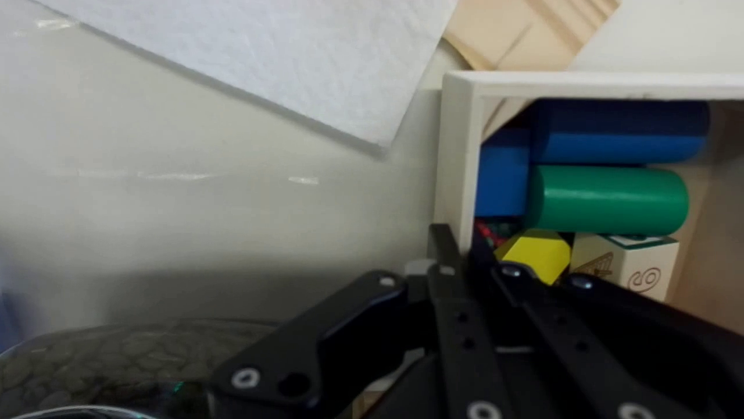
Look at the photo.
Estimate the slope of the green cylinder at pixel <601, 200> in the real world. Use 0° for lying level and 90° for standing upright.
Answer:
5 deg.
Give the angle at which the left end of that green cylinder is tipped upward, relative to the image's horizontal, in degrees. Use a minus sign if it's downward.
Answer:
2
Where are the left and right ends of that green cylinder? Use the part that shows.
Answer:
<526, 198> and <688, 203>
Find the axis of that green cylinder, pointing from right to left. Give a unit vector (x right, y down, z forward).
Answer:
(-1.00, -0.04, 0.02)
